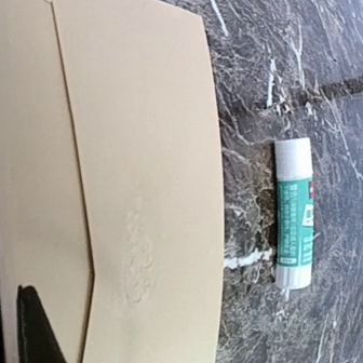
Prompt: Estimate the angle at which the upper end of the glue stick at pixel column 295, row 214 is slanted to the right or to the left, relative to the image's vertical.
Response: 0 degrees

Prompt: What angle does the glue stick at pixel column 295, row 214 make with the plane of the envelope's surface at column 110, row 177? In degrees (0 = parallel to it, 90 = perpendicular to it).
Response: 0 degrees

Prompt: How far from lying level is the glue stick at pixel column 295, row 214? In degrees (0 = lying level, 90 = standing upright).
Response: 0 degrees

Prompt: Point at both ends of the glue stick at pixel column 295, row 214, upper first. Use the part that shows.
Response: column 291, row 139 and column 292, row 289

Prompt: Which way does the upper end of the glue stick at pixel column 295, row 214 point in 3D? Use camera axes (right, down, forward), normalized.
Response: (-0.07, -1.00, -0.05)

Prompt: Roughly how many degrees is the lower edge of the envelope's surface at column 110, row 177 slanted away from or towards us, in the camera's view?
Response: 2 degrees towards

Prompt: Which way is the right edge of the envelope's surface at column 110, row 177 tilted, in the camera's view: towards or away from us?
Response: Away

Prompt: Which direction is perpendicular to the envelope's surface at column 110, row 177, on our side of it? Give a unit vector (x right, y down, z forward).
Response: (0.76, -0.03, -0.64)

